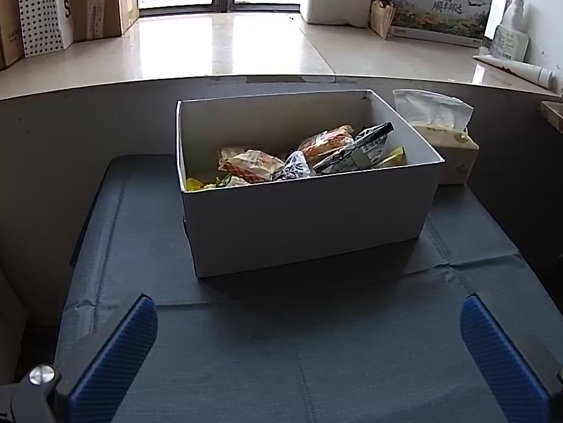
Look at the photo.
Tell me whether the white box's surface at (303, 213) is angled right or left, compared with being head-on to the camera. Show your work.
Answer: Normal (right, down, forward): [0.25, 0.64, -0.72]
Result: Right
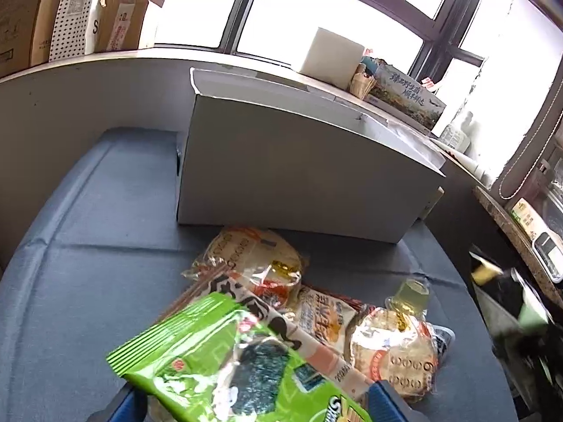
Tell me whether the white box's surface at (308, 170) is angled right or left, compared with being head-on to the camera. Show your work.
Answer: Normal (right, down, forward): [0.28, 0.61, -0.75]
Result: Right
